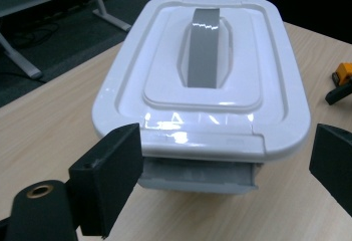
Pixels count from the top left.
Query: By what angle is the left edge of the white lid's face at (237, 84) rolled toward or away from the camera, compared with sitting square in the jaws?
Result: 1° toward the camera
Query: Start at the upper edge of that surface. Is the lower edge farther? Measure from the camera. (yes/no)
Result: no
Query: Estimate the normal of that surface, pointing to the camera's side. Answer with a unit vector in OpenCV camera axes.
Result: x=-0.09, y=-0.62, z=-0.78
